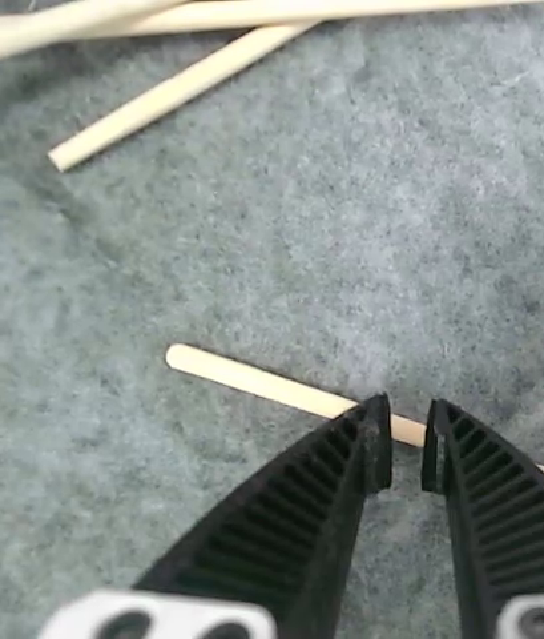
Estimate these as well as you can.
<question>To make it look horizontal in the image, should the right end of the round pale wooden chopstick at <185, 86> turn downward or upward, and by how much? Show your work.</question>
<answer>Ends: right <309, 14>; left <54, 163>
Result: turn it down by 30 degrees</answer>
